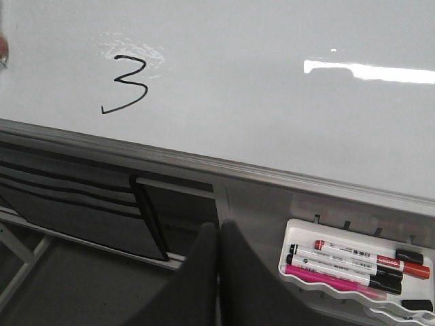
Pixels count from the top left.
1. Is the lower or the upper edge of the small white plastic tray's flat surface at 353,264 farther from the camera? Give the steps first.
Normal (right, down, forward): (-0.12, -0.56, -0.82)
Result: the upper edge
